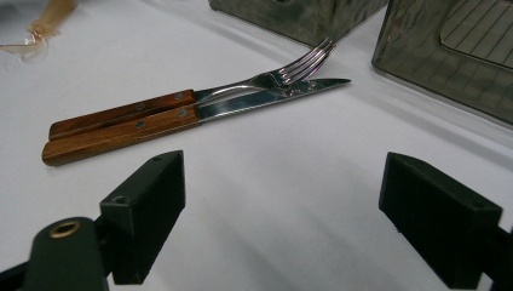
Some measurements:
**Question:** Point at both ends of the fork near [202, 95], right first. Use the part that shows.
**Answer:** [337, 63] and [46, 132]

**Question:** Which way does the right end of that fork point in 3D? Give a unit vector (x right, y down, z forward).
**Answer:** x=0.95, y=-0.26, z=0.17

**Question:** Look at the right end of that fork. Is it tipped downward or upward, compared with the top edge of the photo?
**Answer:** Upward.

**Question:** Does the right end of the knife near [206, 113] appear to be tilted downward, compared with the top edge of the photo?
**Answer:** No.

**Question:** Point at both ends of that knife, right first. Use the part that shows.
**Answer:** [348, 76] and [41, 156]

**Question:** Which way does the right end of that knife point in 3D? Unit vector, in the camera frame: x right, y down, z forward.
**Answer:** x=0.95, y=-0.27, z=0.16

